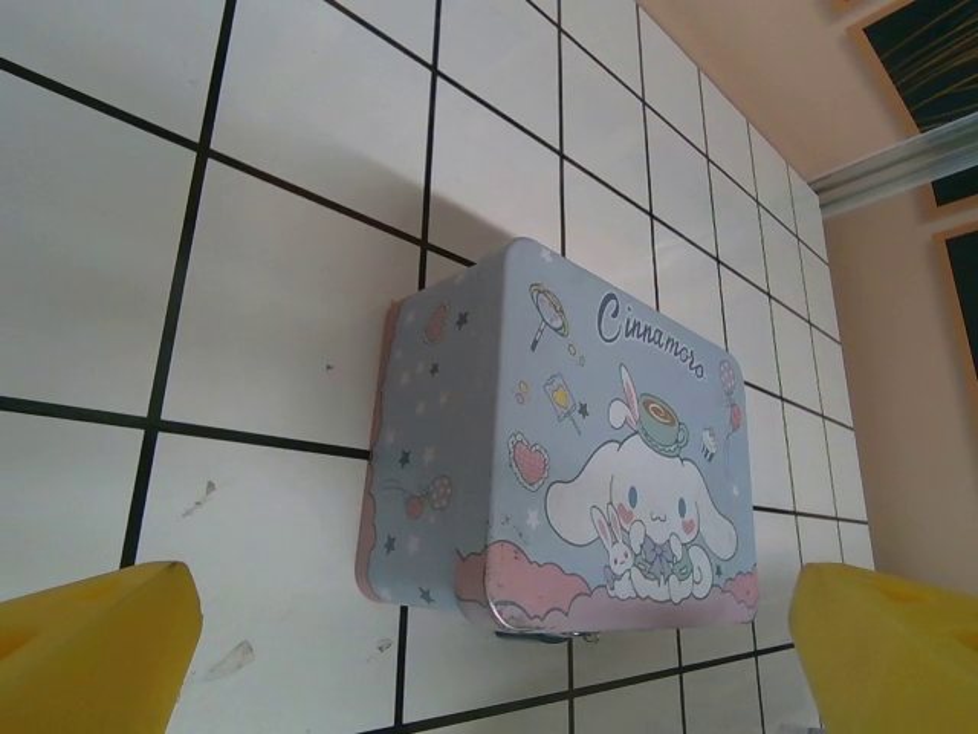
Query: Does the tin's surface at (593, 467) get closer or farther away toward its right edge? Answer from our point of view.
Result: farther away
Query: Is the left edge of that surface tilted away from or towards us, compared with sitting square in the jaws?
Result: towards
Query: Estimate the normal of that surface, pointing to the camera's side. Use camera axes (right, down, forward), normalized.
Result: [0.68, -0.19, -0.71]
